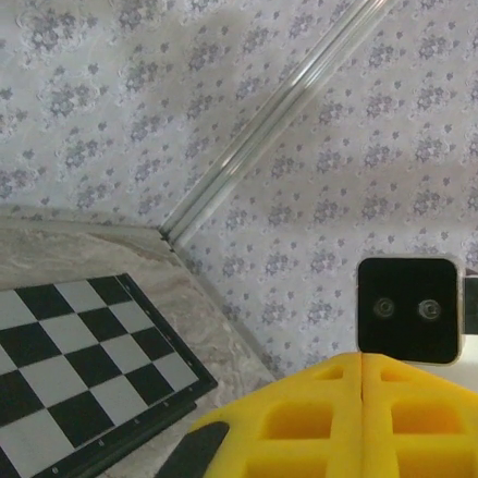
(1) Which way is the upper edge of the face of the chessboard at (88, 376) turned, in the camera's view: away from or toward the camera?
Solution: away
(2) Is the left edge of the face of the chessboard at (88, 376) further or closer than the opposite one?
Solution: closer
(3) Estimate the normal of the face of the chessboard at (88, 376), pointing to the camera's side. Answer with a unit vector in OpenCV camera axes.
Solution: [0.62, -0.70, -0.35]
